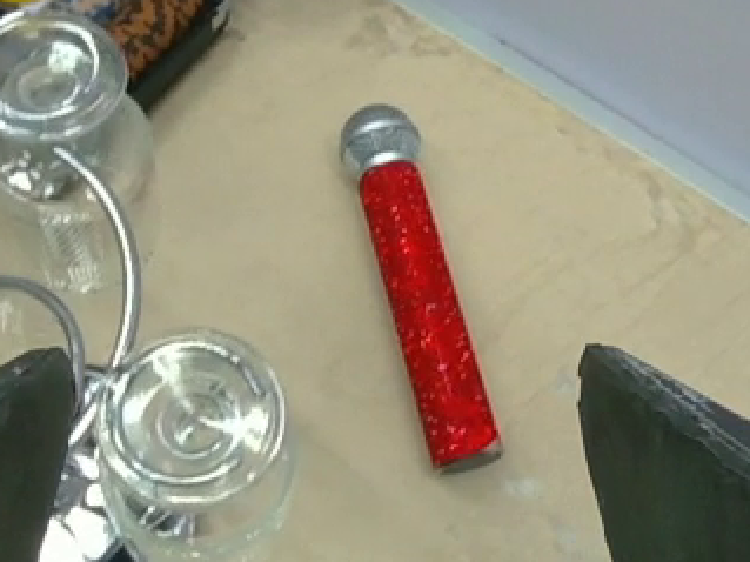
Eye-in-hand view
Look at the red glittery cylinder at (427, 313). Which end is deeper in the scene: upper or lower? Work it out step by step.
Ends: upper (383, 163); lower (472, 466)
Axis, lower to upper (right, down, forward): (-0.24, -0.88, 0.41)
Result: the upper end
